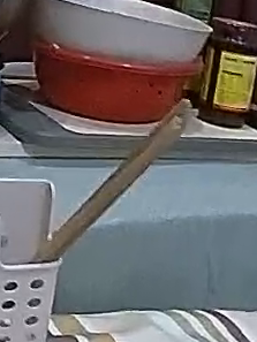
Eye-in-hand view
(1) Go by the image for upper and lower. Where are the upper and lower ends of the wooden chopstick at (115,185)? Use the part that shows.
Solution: (190,105) and (38,264)
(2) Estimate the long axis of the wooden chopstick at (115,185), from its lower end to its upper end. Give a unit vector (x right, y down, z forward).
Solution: x=0.65, y=-0.67, z=-0.36
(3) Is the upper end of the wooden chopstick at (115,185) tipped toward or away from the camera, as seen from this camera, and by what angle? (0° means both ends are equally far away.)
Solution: 23° toward the camera
